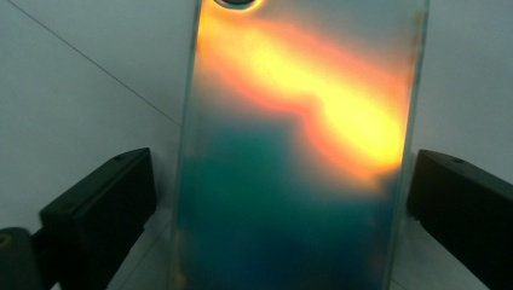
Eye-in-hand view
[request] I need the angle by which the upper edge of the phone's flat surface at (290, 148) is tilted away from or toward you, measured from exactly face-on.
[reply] Toward by 2 degrees
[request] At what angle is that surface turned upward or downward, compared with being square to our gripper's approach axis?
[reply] Up by 16 degrees
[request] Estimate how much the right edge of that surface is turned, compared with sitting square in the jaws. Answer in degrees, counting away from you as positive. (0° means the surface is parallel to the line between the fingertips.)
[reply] -2
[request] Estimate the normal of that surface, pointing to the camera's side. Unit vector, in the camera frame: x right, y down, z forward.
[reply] (-0.04, 0.03, -1.00)
